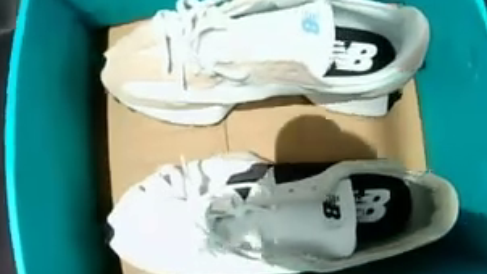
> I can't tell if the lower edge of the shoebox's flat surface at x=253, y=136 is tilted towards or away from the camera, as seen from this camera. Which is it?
Towards
